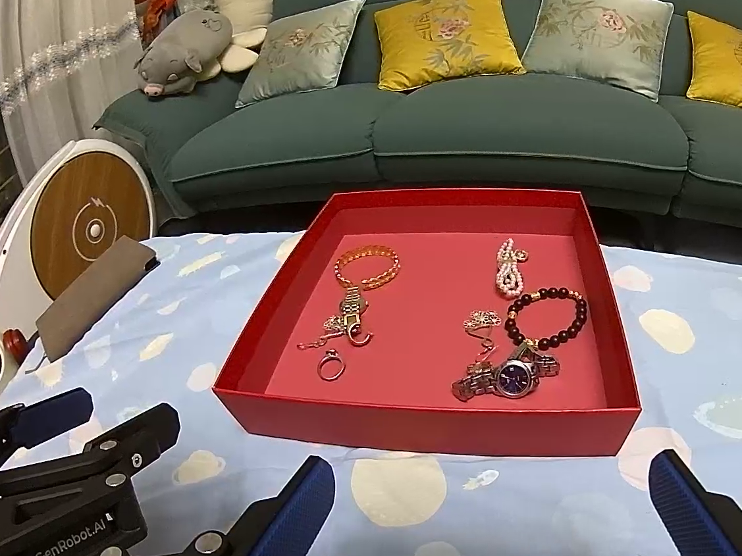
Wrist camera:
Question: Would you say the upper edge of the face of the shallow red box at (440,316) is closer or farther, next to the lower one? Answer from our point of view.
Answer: farther

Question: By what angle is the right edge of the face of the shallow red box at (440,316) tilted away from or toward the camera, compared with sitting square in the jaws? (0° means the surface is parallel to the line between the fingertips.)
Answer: 1° toward the camera

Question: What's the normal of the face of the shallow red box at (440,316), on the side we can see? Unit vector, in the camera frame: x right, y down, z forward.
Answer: (-0.20, -0.78, -0.59)

